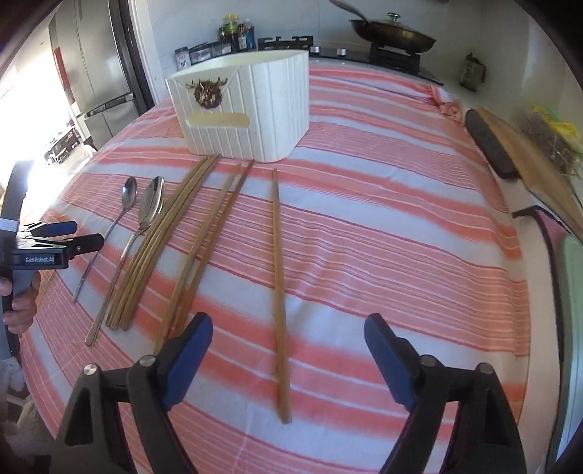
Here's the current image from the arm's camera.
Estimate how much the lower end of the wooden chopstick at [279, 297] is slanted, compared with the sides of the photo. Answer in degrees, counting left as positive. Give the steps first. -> Ends: lower [286, 423]; upper [275, 168]
Result: -2
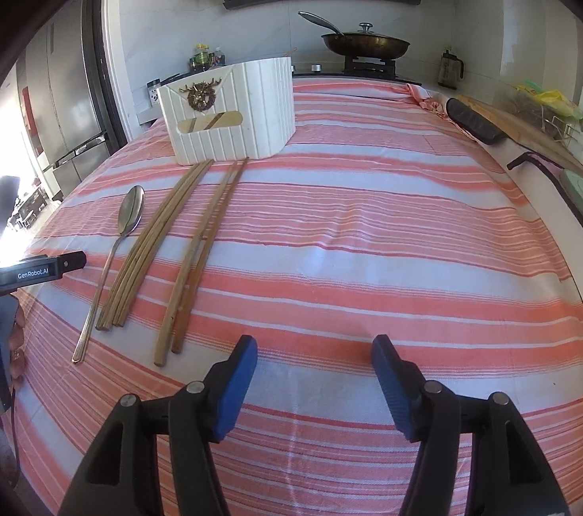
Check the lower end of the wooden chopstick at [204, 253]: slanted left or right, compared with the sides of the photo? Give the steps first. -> Ends: lower [174, 353]; upper [247, 158]
Result: Left.
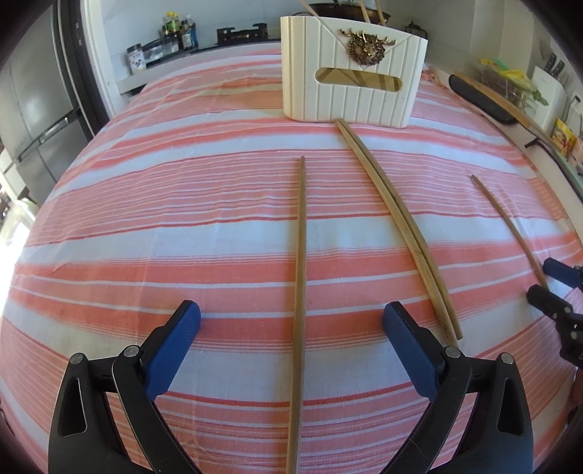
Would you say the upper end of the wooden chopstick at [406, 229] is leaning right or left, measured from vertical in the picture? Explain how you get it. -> Ends: upper [337, 120]; lower [452, 348]
Result: Left.
